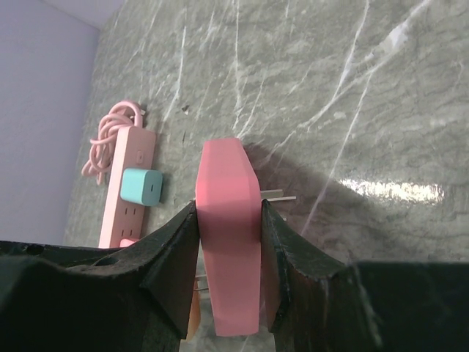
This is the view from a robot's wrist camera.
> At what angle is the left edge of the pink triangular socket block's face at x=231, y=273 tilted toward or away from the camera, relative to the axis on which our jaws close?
Toward by 6°
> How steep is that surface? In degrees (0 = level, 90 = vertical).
65°
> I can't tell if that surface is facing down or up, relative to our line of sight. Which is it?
Down
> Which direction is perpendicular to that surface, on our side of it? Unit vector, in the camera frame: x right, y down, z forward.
(0.08, 0.52, -0.85)
